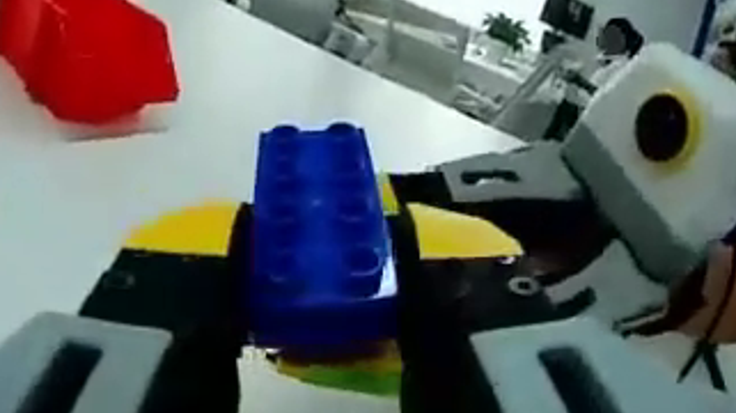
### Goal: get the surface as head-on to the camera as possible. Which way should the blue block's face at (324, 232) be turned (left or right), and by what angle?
Turn it 4° right.

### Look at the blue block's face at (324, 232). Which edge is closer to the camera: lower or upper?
Lower.

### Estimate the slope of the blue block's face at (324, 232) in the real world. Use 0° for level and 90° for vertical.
28°.

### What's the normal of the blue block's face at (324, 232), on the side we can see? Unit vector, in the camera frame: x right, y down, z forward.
x=-0.01, y=-0.73, z=-0.68

